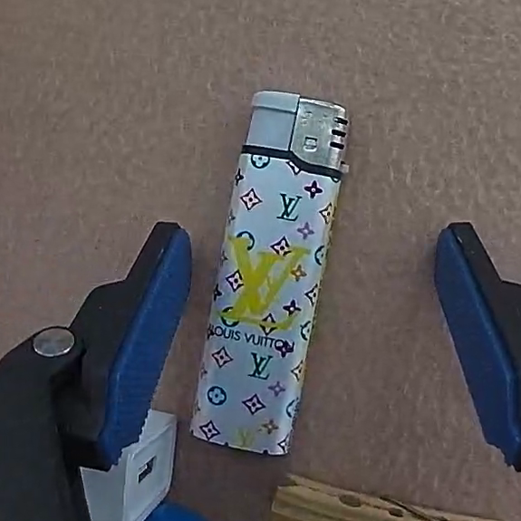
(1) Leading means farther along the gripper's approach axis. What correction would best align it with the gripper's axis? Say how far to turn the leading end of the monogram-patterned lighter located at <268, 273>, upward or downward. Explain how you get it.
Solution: Ends: upper <296, 94>; lower <241, 450>
Axis, lower to upper (right, down, forward): (0.16, -0.99, -0.04)
Fingers: (0.08, -0.53, 0.84)
Result: Turn it 59° downward.
